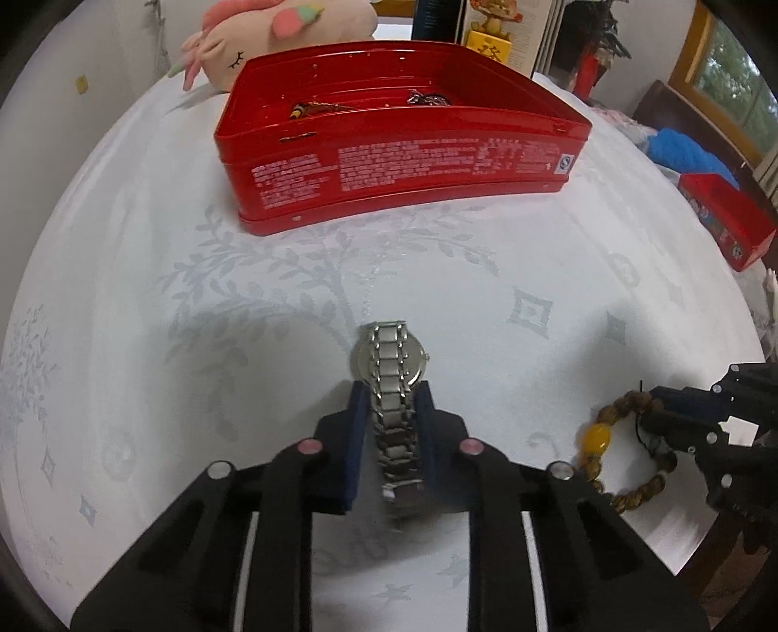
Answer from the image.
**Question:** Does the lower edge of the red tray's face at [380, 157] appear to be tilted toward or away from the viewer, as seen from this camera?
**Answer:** away

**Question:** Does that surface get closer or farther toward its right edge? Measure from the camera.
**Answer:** farther

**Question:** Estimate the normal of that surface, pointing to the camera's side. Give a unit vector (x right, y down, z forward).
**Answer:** [0.30, 0.84, -0.45]

